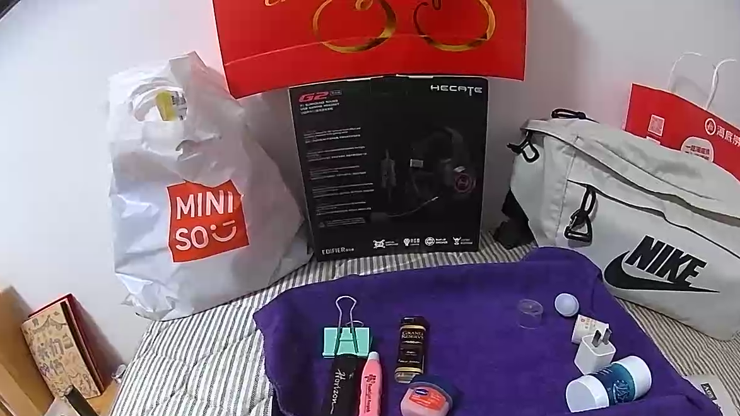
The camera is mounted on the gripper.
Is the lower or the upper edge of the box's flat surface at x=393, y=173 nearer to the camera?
upper

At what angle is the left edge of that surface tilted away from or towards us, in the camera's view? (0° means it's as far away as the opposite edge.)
5° towards

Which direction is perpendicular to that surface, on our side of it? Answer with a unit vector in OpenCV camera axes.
x=0.03, y=0.35, z=-0.94

